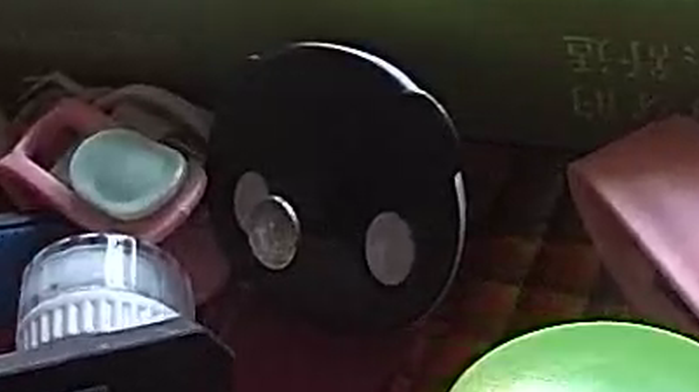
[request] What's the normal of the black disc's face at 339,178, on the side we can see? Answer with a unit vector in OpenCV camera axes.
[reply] [-0.59, 0.14, -0.80]
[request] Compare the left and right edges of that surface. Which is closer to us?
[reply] the right edge
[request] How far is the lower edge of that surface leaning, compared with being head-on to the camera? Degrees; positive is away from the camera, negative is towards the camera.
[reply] 9
